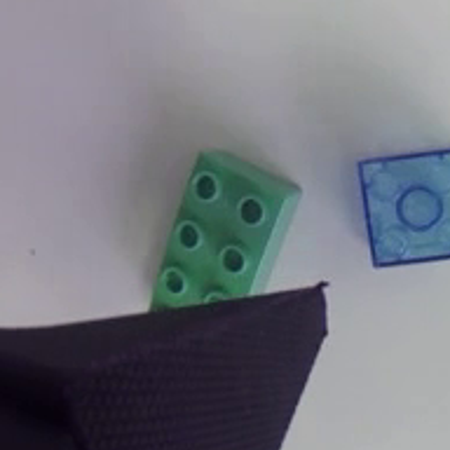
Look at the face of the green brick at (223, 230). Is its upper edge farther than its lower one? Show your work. Normal (right, down, forward): (-0.36, 0.16, -0.92)
Result: no
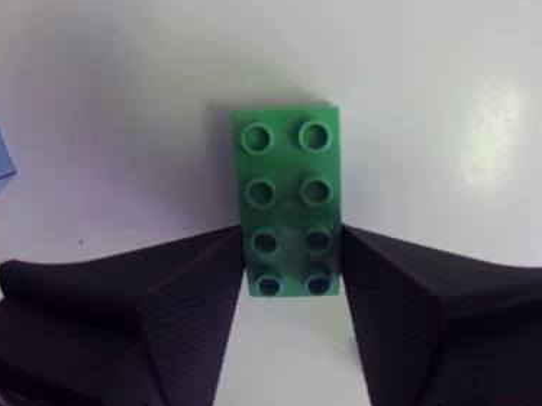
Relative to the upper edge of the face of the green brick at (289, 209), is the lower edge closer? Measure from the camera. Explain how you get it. Normal (right, down, forward): (-0.05, 0.31, -0.95)
Result: no
